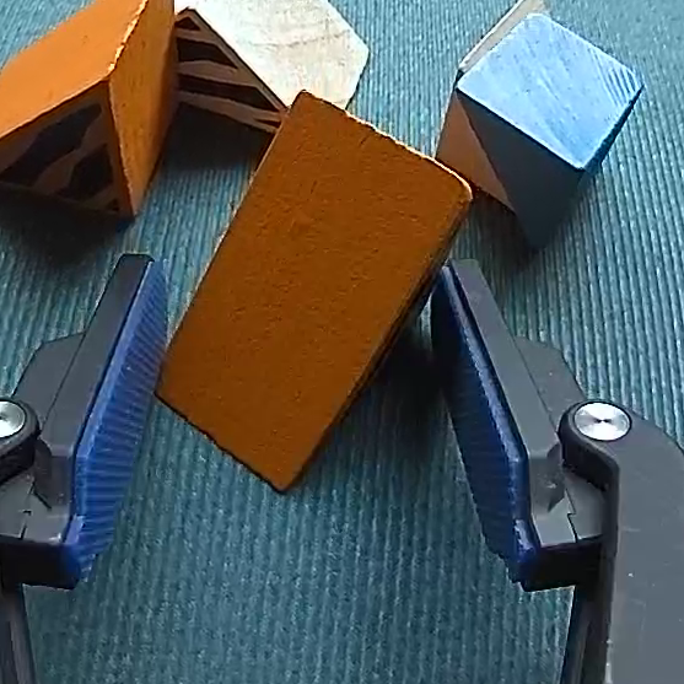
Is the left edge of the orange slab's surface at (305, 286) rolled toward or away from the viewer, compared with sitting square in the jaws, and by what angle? away by 26°
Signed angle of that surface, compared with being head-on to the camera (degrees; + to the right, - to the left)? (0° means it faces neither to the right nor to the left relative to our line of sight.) -25
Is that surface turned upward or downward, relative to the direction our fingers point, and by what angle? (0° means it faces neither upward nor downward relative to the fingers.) up by 17°
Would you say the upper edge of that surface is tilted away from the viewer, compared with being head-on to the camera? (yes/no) no
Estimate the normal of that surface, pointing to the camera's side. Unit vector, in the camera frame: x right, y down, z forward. x=-0.37, y=0.29, z=-0.88
